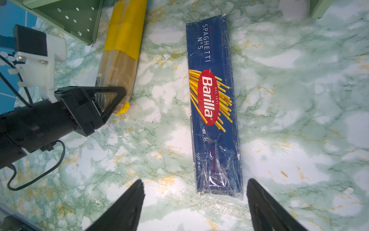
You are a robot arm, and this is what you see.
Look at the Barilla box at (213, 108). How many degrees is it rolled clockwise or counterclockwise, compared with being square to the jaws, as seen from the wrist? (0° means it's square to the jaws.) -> 4° counterclockwise
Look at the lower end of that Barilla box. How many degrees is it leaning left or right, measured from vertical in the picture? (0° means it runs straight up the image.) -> 5° right
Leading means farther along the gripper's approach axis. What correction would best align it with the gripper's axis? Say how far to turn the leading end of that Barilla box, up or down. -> turn it 52° down
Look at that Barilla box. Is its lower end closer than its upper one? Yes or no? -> yes
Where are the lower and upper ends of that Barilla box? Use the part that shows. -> (221, 198) and (206, 17)
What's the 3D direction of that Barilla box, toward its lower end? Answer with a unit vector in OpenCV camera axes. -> (0.04, 0.98, -0.17)
